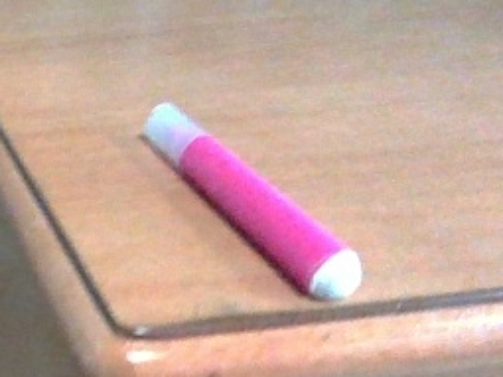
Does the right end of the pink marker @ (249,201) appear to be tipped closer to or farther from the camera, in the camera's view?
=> Closer to the camera.
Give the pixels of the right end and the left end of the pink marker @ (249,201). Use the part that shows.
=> (353,291) and (149,115)
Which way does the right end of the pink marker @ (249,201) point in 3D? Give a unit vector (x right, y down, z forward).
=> (0.47, 0.42, -0.78)
